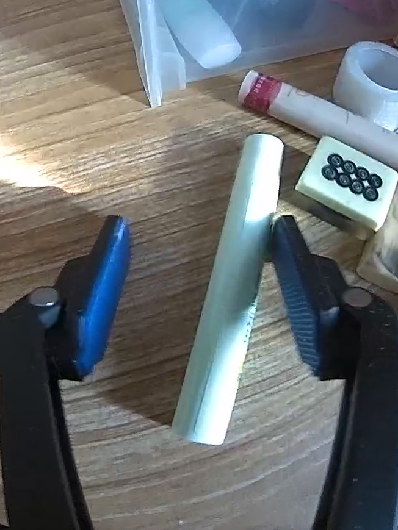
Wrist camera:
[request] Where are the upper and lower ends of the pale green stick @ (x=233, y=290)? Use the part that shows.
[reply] (x=265, y=133) and (x=193, y=442)
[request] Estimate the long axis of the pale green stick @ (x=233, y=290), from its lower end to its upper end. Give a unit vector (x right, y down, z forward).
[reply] x=0.24, y=-0.93, z=0.28
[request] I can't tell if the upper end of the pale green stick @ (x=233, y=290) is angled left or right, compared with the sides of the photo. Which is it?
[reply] right
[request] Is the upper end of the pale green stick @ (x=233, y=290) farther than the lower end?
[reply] yes
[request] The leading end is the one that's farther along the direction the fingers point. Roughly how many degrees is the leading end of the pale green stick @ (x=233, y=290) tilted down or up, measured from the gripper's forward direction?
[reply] 38 degrees up
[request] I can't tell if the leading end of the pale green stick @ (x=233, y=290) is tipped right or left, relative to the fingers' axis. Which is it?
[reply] right
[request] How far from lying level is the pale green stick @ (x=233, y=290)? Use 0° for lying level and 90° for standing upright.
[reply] 0 degrees
